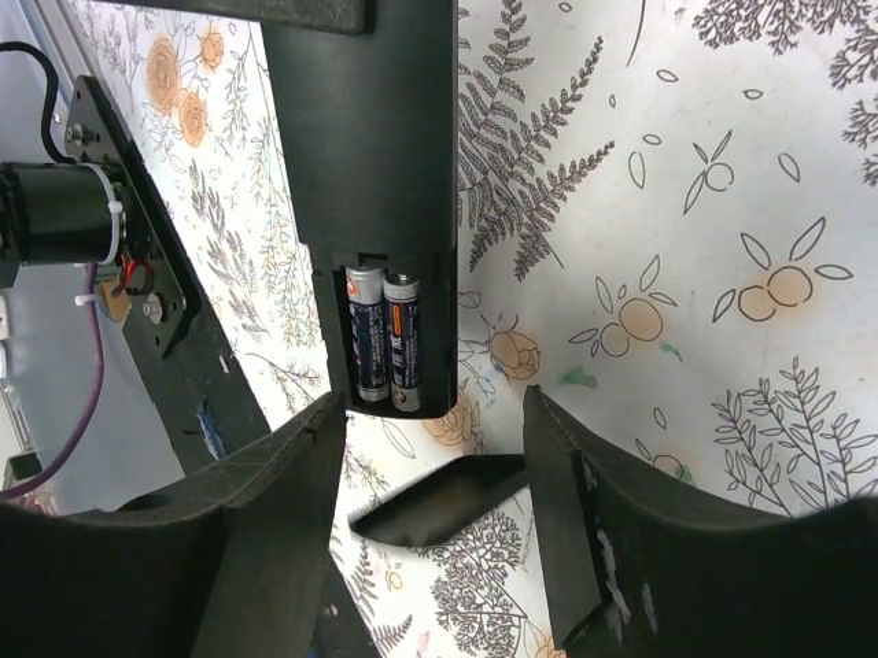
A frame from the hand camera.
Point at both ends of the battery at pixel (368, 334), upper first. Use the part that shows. (362, 266) and (375, 402)
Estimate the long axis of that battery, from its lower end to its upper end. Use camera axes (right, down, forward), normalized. [-0.01, -0.83, -0.56]
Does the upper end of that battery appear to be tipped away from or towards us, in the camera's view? Towards
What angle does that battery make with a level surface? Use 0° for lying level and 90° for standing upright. 17 degrees
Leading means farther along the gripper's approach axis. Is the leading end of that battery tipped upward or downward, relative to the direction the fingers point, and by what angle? Up by 74 degrees
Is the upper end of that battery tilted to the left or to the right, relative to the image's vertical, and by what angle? Left by 5 degrees
